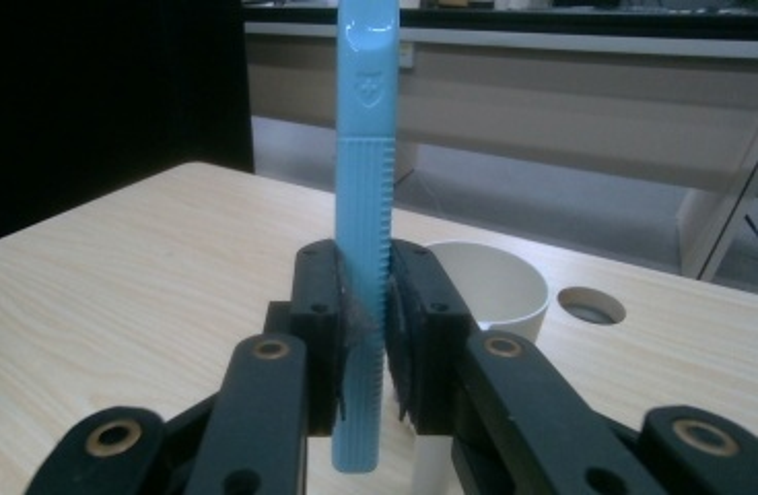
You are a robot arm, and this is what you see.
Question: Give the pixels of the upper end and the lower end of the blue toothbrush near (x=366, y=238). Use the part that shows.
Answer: (x=369, y=0) and (x=363, y=472)

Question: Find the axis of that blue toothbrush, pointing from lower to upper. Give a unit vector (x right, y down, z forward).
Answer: [0.02, -0.97, -0.24]

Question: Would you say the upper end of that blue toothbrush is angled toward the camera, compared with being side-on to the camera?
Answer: yes

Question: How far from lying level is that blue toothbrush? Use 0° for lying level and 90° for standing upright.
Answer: 72°

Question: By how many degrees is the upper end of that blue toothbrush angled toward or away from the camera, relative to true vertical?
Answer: 18° away

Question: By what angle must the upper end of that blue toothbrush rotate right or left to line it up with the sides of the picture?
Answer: turn it 1° left

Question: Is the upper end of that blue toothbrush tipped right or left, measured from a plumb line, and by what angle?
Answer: 2° left

